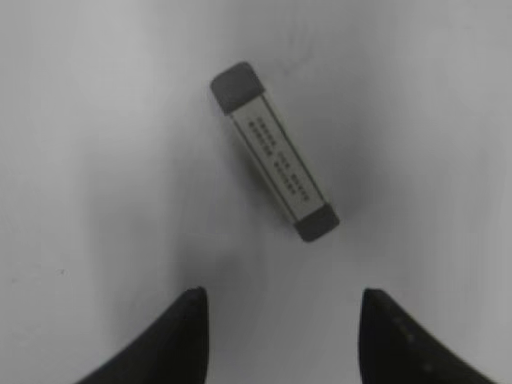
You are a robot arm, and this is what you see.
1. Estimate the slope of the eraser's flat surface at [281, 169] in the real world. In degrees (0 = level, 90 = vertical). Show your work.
Normal (right, down, forward): (0.06, 0.31, -0.95)
Up: (0.08, 0.32, -0.94)
Result: 1 deg
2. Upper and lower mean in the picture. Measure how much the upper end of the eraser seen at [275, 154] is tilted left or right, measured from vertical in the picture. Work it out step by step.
Ends: upper [227, 69]; lower [321, 235]
Result: 29 deg left
